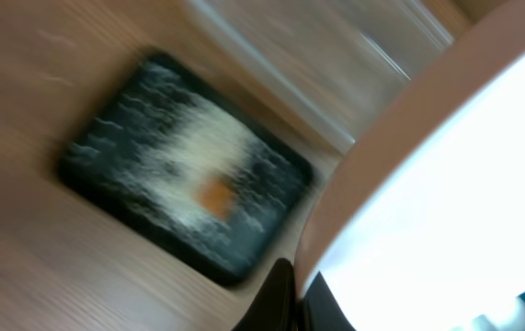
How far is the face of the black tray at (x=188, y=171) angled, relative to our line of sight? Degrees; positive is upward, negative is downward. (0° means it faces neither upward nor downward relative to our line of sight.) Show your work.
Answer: Normal (right, down, forward): x=0.17, y=0.02, z=-0.98
Result: -2
